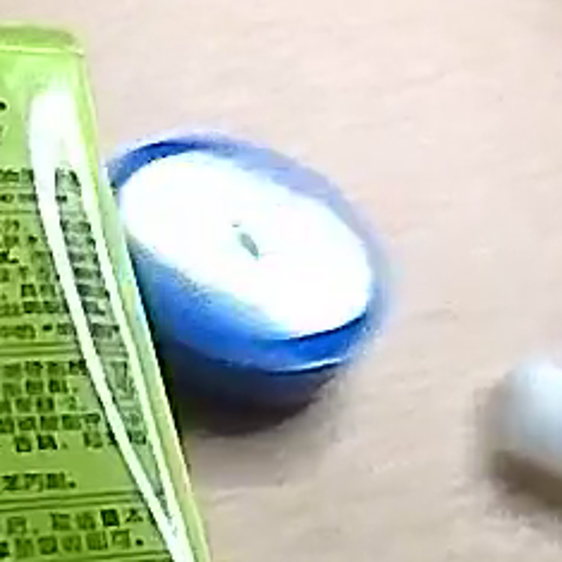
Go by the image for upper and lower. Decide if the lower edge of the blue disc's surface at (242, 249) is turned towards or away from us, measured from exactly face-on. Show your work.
Normal (right, down, forward): x=0.44, y=-0.61, z=-0.66
Result: Towards us
